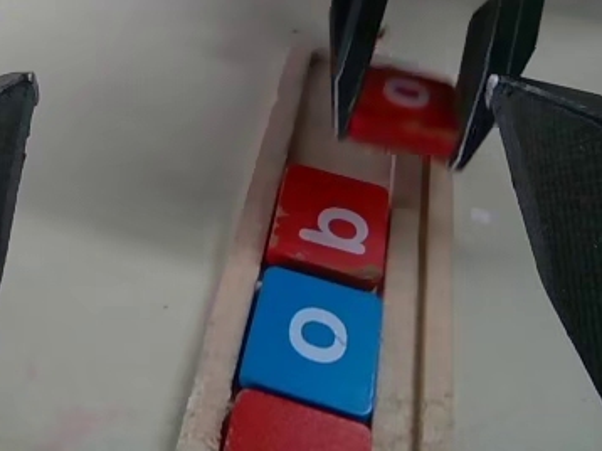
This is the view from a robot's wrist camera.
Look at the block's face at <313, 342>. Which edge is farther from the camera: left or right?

Right.

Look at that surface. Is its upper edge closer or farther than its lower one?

Farther.

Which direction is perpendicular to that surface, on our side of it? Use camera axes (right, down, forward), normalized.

(0.16, -0.56, -0.81)

